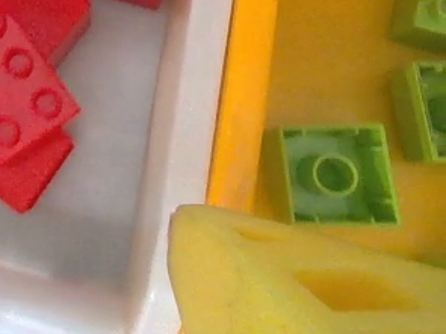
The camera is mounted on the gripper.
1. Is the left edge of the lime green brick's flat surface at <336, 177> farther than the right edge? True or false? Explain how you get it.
Normal (right, down, forward): x=0.16, y=-0.03, z=-0.99
Result: False
